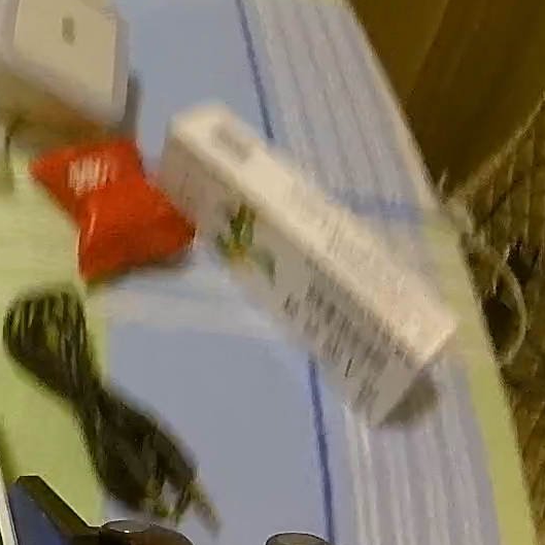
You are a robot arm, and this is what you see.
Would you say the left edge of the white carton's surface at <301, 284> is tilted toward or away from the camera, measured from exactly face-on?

Away

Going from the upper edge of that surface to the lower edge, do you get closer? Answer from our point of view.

Nope

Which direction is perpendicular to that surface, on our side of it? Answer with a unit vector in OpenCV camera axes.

(-0.62, 0.38, -0.69)

